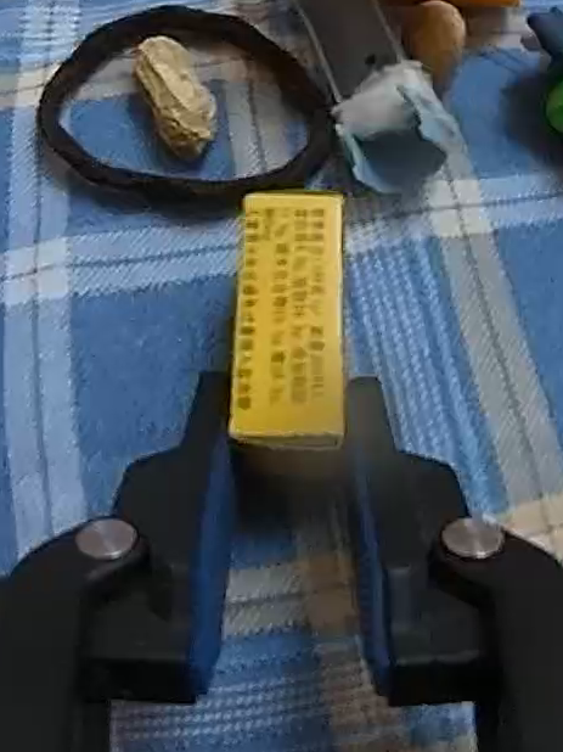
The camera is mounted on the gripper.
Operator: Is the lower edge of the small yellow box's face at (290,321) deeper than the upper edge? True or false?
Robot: False.
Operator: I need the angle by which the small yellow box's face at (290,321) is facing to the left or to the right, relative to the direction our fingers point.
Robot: 0 degrees.
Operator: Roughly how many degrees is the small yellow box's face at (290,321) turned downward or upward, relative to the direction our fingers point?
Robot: 44 degrees upward.
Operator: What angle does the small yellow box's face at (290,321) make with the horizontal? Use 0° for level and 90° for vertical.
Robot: 3 degrees.
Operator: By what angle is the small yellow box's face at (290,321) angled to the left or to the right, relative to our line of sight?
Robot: 0 degrees.
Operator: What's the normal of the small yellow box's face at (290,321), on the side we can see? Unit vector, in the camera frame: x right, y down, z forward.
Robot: x=-0.01, y=-0.27, z=-0.96
